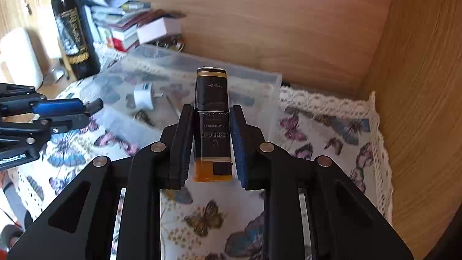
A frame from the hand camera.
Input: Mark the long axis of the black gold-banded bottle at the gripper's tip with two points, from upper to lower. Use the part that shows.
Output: (x=211, y=67) and (x=210, y=181)
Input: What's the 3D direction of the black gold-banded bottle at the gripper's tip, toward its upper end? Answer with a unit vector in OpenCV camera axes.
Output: (-0.04, -0.95, 0.30)
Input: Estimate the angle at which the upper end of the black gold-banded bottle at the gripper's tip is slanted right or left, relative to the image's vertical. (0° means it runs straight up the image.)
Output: Right by 1°.
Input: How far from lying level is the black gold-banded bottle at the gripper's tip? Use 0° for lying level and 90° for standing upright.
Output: 18°.
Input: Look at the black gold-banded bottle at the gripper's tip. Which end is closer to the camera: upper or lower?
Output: Lower.
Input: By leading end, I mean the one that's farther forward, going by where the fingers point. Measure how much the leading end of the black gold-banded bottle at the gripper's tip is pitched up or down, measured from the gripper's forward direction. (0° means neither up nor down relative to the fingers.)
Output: Up by 38°.
